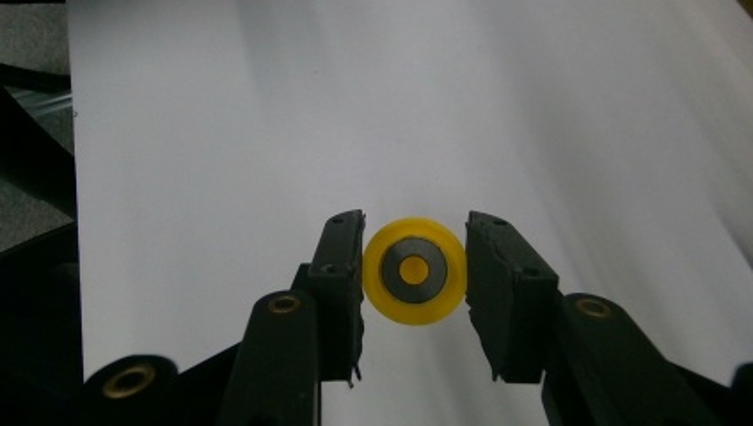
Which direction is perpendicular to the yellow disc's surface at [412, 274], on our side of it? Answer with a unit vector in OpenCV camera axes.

[-0.13, -0.08, -0.99]

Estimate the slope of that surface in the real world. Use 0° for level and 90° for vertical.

14 deg.

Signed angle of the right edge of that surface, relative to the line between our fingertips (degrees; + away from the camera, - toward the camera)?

-8

